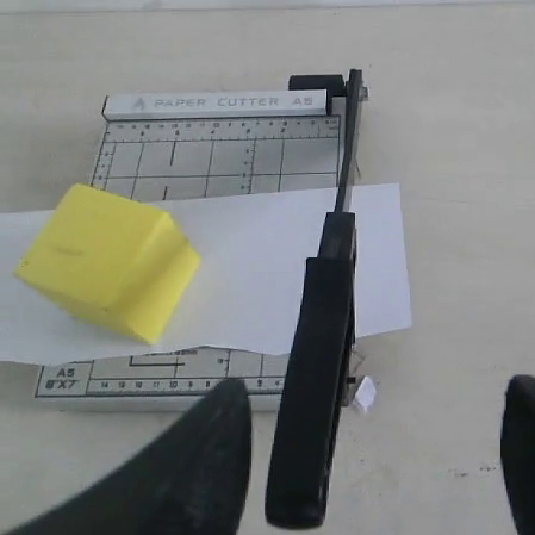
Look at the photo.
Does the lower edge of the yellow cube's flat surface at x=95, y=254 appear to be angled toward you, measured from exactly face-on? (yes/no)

yes

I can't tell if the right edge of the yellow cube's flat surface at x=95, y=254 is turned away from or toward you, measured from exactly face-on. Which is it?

toward me

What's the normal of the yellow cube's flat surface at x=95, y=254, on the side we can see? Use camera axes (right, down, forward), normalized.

[-0.21, -0.42, -0.88]

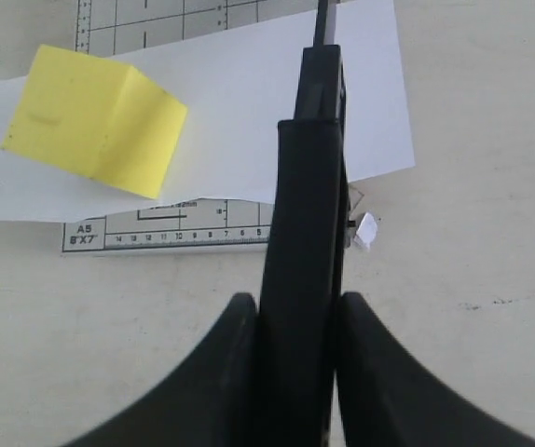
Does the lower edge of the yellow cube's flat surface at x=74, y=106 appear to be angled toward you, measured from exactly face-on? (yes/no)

yes

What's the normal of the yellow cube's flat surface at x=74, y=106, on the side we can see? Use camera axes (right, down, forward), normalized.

[-0.30, -0.10, -0.95]

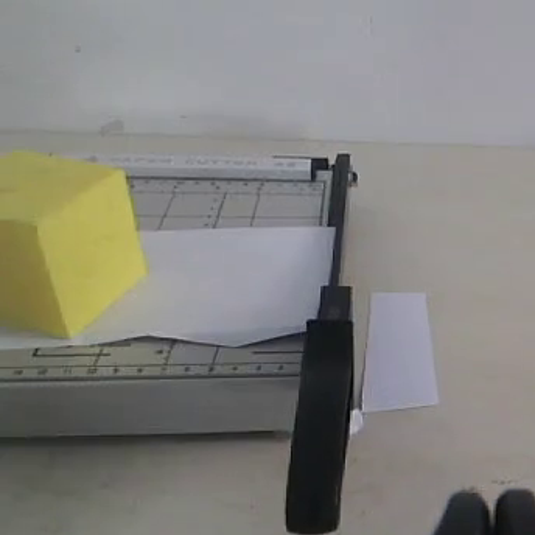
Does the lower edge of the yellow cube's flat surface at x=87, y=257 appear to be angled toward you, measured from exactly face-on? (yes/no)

no

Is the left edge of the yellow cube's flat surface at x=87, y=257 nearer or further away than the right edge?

nearer

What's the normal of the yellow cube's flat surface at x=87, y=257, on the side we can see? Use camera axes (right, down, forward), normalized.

[0.89, 0.15, -0.43]

